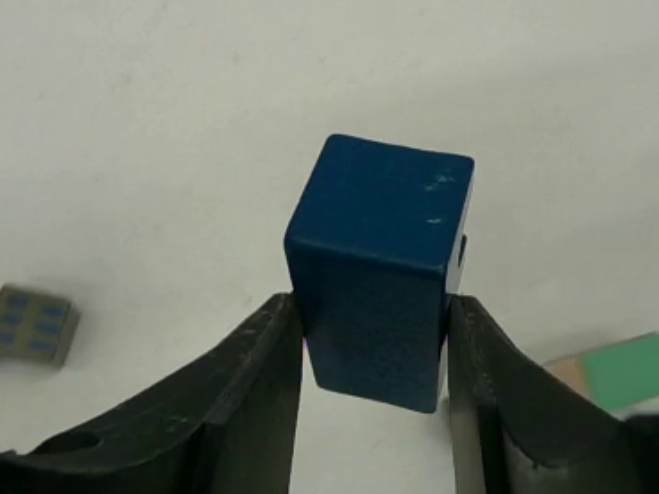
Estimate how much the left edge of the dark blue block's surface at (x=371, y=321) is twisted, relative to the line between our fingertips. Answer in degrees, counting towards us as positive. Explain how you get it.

Normal (right, down, forward): [-0.31, 0.80, -0.51]
Line between the fingertips: [1.00, 0.01, -0.09]
Result: -15

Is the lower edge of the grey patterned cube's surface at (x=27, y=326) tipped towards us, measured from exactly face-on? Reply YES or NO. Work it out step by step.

Normal (right, down, forward): [0.17, -0.28, -0.94]
Result: YES

